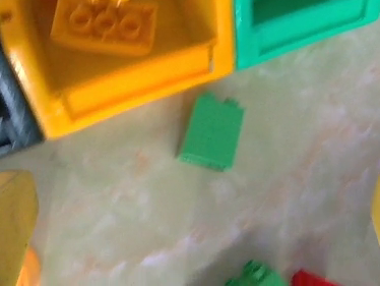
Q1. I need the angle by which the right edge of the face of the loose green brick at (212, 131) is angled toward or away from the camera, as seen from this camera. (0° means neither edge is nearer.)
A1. away from the camera by 12 degrees

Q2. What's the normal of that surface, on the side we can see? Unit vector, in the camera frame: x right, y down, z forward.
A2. x=0.15, y=-0.10, z=-0.98

